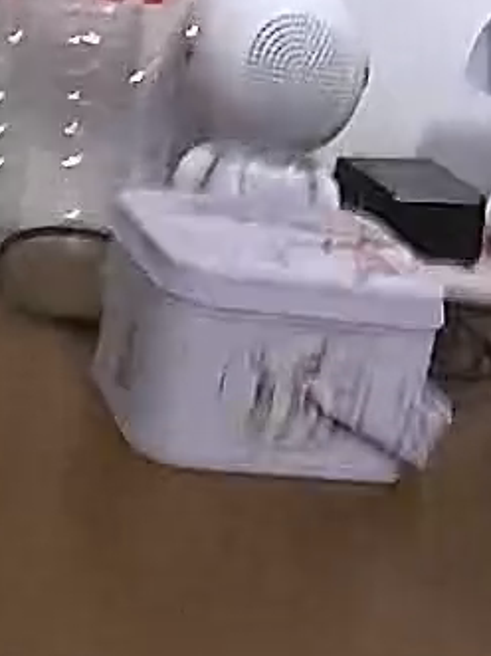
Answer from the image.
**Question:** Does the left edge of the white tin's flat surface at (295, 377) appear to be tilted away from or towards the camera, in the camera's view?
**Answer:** Towards the camera

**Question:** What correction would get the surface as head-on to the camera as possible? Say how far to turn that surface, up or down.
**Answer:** Turn it up by 22°

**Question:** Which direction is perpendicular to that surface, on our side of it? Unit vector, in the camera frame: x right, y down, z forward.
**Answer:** [0.32, 0.33, -0.89]

